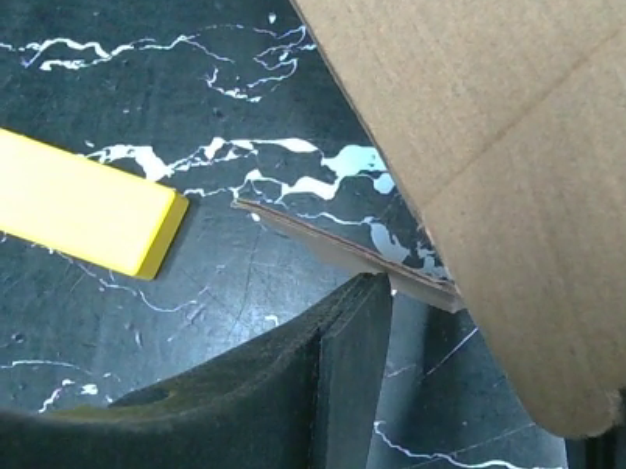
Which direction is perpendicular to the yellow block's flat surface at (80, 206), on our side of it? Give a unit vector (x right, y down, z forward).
(-0.15, -0.19, -0.97)

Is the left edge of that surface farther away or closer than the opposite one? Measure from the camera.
Farther away.

